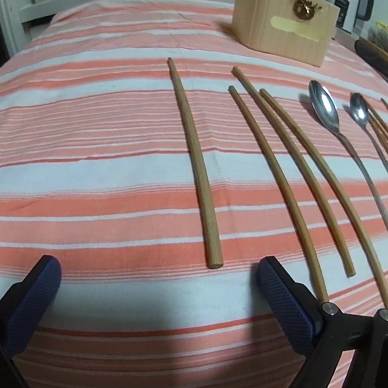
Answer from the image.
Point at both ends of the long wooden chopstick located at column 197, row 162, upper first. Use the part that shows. column 170, row 57 and column 217, row 268
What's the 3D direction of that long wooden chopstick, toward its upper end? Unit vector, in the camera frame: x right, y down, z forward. (-0.14, -0.83, 0.54)
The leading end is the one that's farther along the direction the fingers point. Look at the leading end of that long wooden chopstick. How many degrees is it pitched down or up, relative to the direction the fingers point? up by 40°
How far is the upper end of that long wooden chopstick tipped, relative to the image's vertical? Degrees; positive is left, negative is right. 12
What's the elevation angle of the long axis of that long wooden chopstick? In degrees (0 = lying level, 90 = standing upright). 0°
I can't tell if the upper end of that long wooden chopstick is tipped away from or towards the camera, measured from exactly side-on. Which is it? away from the camera
